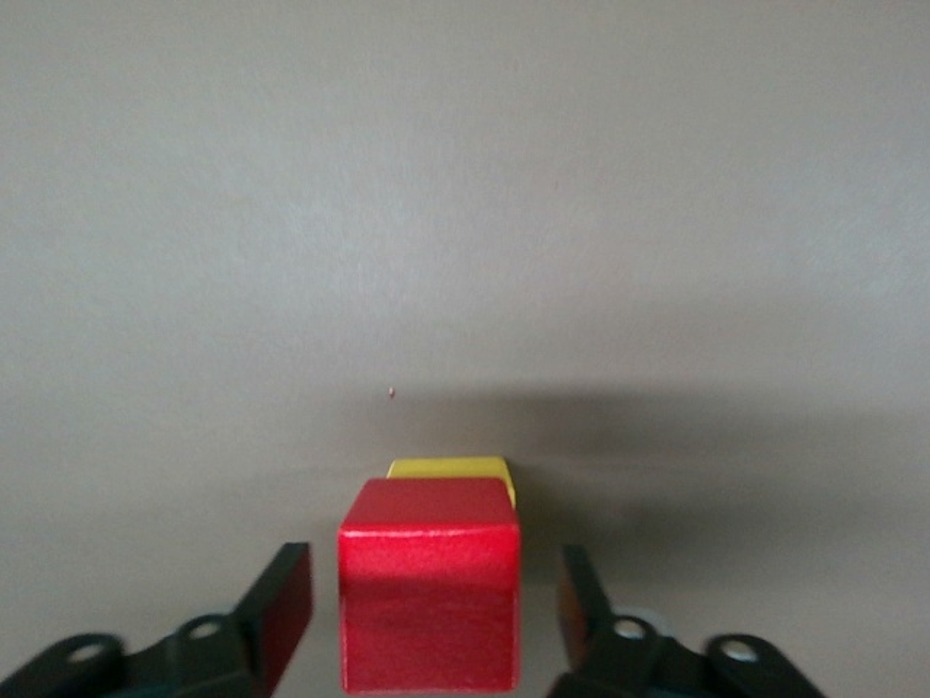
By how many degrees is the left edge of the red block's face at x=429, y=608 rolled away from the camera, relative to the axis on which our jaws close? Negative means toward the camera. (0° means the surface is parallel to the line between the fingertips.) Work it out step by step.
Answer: Normal (right, down, forward): [0.02, 0.04, -1.00]
Line between the fingertips: [1.00, -0.02, -0.01]
Result: -2
